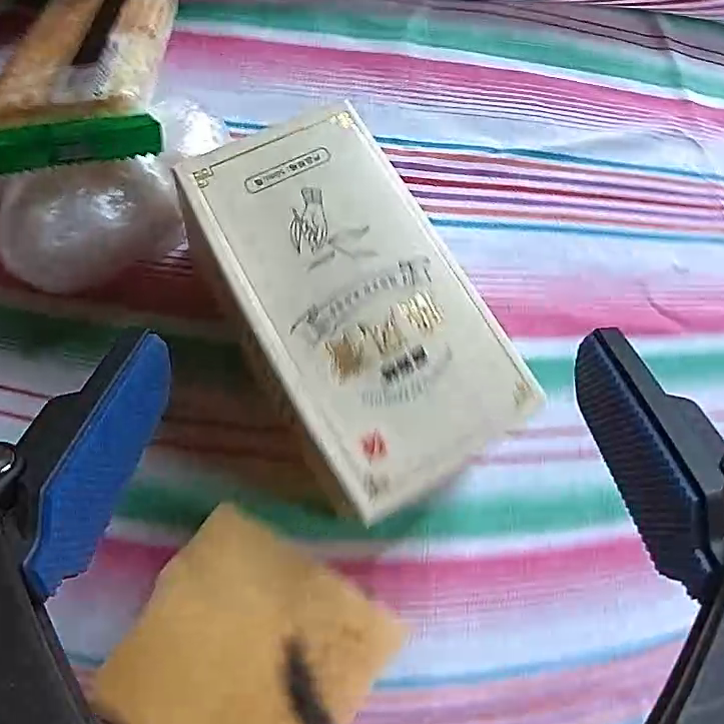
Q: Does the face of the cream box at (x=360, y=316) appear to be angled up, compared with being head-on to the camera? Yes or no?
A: yes
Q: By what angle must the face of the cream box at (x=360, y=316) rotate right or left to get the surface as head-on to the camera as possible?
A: turn it left by 7°
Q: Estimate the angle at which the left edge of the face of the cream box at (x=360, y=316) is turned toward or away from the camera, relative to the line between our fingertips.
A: toward by 8°
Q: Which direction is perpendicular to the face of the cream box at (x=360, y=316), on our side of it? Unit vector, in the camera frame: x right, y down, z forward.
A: (0.12, -0.21, -0.97)
